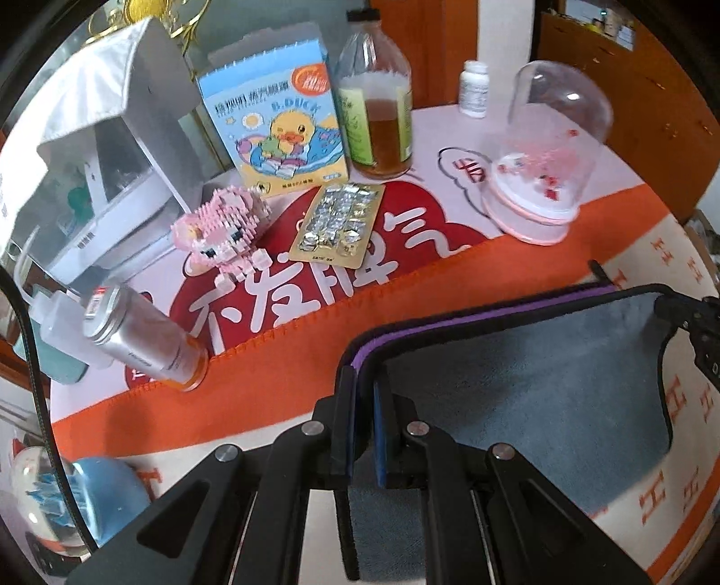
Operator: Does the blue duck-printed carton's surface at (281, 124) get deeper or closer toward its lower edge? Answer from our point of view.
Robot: deeper
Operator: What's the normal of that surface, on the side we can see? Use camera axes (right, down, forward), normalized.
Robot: [0.12, 0.86, -0.50]
